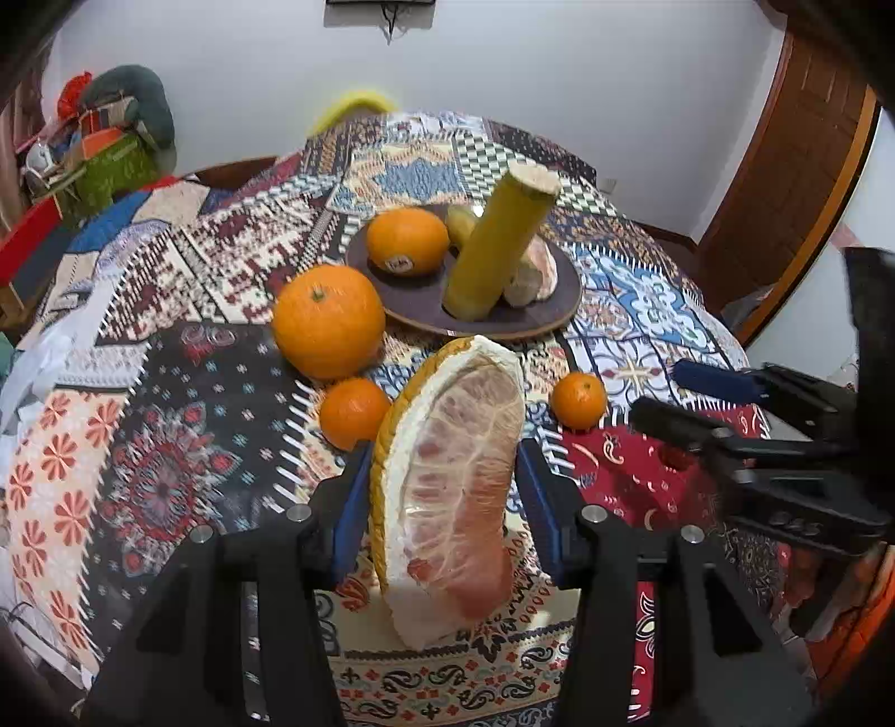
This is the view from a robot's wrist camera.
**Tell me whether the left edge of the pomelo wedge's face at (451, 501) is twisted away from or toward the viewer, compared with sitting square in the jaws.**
toward the viewer

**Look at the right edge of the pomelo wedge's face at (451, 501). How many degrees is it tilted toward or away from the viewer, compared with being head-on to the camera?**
away from the viewer by 30 deg

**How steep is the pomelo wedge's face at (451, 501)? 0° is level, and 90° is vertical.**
37 deg

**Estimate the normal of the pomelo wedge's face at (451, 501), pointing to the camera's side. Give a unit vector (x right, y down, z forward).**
[0.47, -0.12, -0.87]

